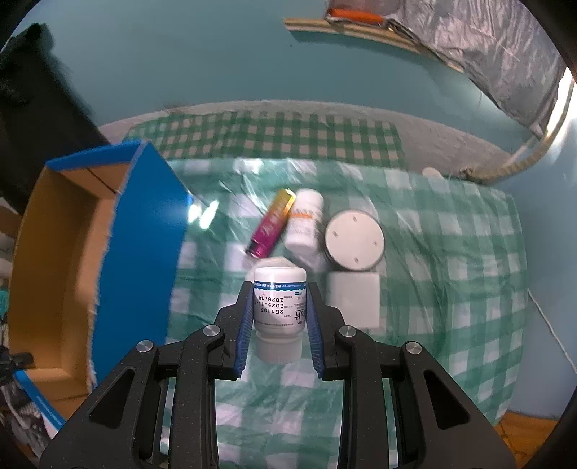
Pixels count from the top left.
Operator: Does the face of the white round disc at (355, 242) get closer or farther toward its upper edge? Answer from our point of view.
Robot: farther
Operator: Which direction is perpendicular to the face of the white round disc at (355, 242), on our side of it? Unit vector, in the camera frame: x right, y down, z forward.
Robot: x=-0.01, y=-0.33, z=-0.94
